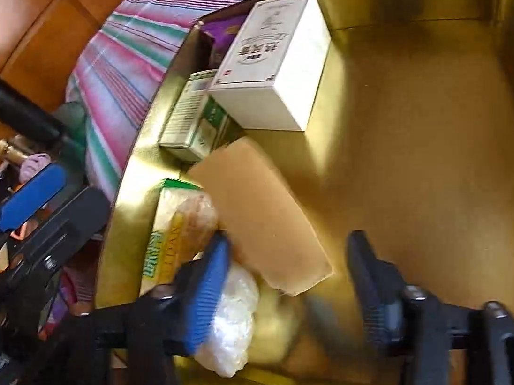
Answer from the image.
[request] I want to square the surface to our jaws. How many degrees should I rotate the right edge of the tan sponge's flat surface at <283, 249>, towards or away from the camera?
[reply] Turn it away from the camera by 5 deg
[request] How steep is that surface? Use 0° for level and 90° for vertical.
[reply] 26 deg
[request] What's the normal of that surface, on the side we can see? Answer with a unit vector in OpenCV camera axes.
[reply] (-0.18, 0.00, -0.98)
